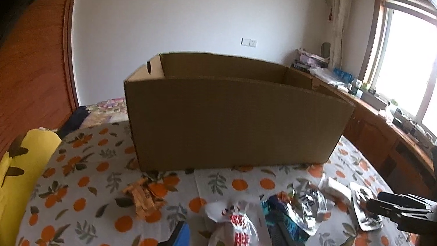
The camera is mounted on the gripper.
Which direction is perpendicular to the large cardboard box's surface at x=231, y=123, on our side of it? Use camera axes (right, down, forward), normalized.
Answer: [0.17, 0.51, -0.84]
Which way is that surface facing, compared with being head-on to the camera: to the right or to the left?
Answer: to the right
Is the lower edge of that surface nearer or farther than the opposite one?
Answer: farther
